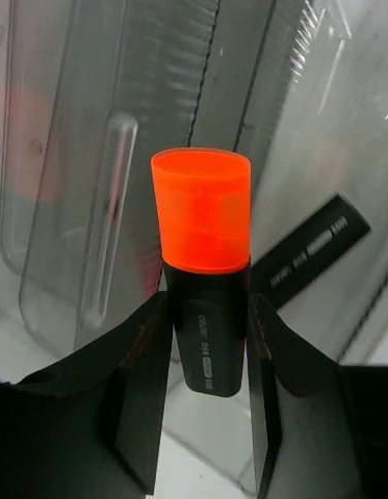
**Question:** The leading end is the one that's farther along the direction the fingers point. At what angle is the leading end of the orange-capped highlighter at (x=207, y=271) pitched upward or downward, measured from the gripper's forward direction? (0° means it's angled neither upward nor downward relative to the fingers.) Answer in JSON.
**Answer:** {"direction": "up", "degrees": 74}

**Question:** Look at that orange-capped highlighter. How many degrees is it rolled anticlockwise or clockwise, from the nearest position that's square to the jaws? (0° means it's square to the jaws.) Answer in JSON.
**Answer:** {"direction": "none", "degrees": 0}

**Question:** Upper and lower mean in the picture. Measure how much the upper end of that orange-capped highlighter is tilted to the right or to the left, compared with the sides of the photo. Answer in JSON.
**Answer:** {"direction": "left", "degrees": 2}

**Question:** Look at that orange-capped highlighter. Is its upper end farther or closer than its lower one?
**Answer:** Closer.

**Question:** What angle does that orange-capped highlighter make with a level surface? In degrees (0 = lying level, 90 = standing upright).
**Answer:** 18 degrees.

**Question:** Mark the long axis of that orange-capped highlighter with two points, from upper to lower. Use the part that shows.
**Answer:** (x=203, y=147) and (x=212, y=397)

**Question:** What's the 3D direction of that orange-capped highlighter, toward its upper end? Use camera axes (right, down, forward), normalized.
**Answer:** [-0.05, -0.83, -0.55]

